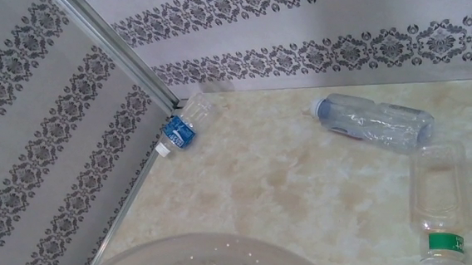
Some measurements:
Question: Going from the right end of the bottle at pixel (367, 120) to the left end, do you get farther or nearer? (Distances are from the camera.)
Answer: farther

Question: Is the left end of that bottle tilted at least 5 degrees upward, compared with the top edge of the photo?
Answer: yes

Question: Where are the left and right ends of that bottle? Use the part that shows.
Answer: (311, 104) and (430, 138)

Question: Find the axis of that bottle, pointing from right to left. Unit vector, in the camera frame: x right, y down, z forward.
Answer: x=-0.64, y=-0.28, z=0.72

